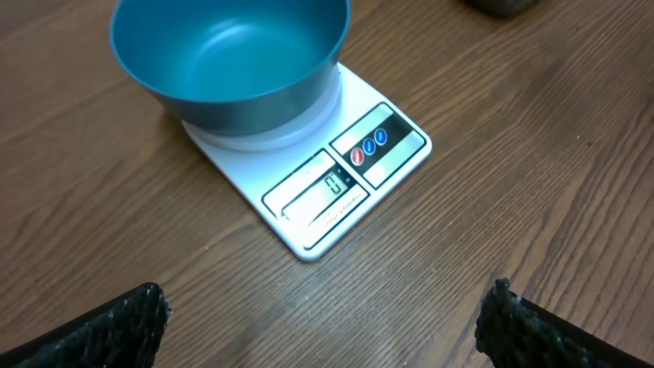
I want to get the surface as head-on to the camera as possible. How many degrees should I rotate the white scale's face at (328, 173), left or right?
Turn it left by 5°.
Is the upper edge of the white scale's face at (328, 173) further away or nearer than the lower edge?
Further away.
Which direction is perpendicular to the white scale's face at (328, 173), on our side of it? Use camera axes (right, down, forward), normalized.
[0.07, -0.38, -0.92]
